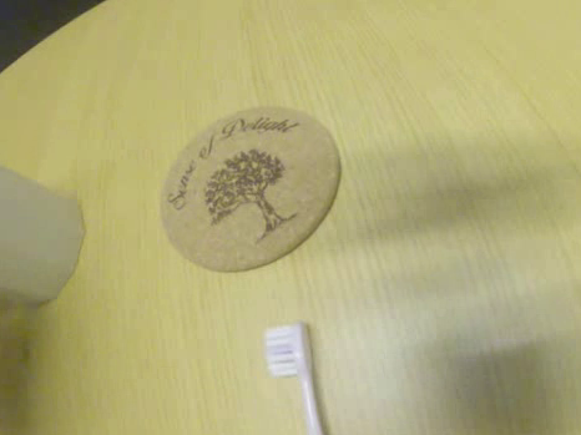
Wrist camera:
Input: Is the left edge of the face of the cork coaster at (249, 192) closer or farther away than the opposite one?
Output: farther away
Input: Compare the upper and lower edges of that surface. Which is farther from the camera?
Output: the upper edge
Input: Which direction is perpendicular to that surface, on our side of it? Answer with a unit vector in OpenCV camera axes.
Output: (-0.32, -0.41, -0.85)
